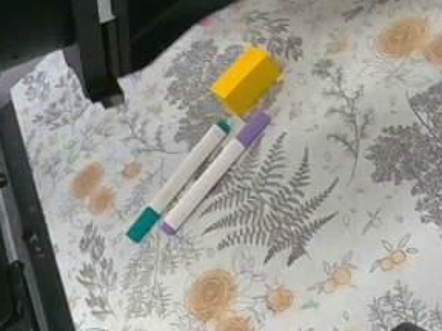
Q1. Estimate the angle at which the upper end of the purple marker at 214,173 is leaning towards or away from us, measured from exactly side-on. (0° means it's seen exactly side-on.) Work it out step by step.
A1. Ends: upper 266,113; lower 163,231
Axis, lower to upper (right, down, forward): (0.65, -0.74, 0.16)
Result: away from us by 8 degrees

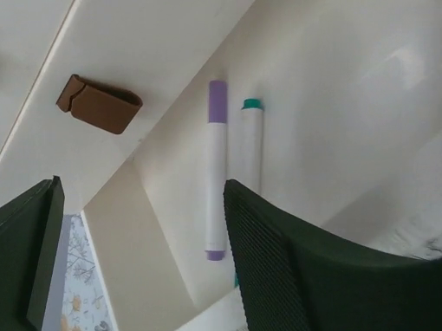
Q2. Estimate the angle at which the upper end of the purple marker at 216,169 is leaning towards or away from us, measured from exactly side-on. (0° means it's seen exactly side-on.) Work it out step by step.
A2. Ends: upper 218,80; lower 214,260
Axis, lower to upper (right, down, forward): (0.03, -0.99, -0.16)
Result: towards us by 10 degrees

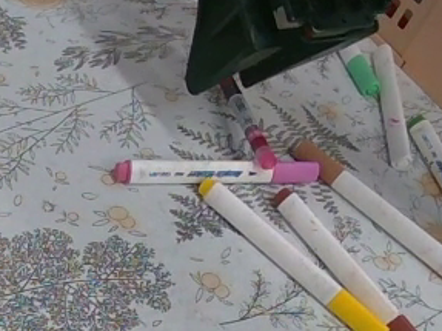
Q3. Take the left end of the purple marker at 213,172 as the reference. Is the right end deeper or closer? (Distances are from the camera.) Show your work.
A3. Ends: right 319,174; left 113,171
Axis, left to right (right, down, forward): (0.90, 0.03, 0.44)
Result: deeper

